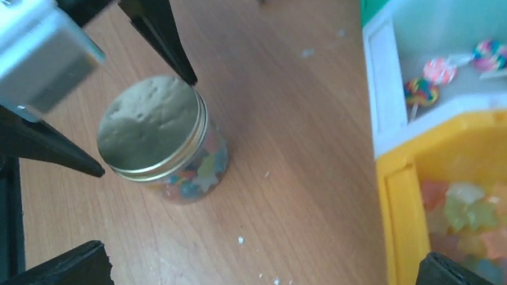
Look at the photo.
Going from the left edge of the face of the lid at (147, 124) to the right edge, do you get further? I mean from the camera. No.
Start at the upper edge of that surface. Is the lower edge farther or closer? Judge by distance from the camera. Closer.
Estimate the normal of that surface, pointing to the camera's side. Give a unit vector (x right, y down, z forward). (-0.27, -0.47, -0.84)
